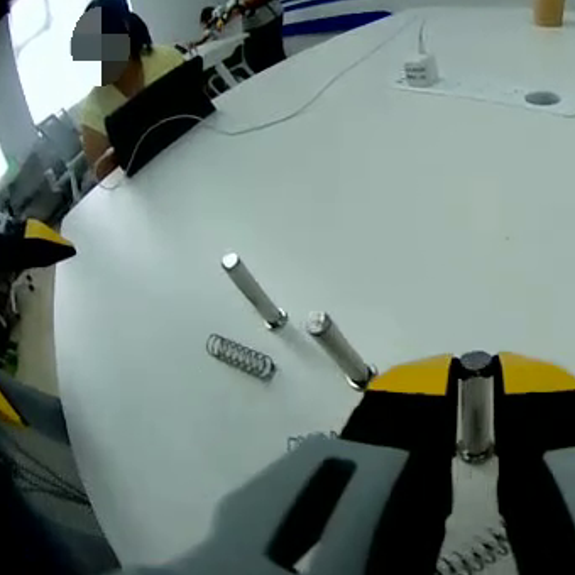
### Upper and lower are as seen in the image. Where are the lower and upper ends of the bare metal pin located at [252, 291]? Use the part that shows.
[282, 326] and [225, 255]

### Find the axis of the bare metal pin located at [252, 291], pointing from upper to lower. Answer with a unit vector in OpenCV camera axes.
(0.44, 0.60, 0.67)

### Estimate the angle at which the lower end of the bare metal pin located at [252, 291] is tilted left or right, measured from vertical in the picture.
right by 38°

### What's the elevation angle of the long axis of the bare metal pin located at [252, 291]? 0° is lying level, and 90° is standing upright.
90°

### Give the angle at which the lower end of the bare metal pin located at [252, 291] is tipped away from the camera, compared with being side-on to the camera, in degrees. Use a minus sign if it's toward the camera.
40

